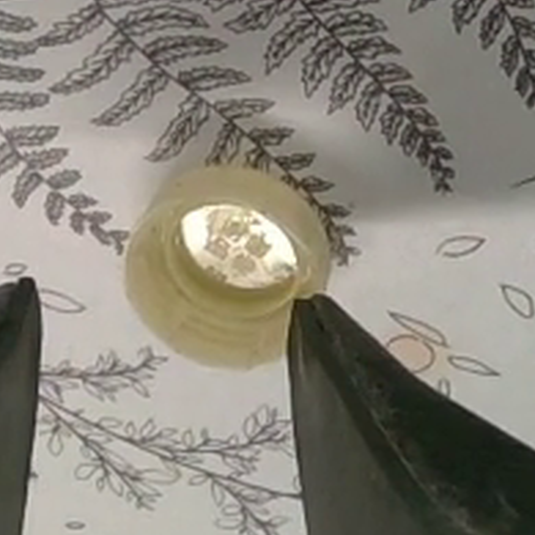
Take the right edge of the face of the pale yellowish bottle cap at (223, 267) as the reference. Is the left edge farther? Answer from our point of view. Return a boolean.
True
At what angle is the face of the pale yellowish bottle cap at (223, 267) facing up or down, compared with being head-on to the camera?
Down by 33 deg
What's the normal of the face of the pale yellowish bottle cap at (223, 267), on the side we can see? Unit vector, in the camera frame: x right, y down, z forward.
(-0.24, 0.53, -0.81)
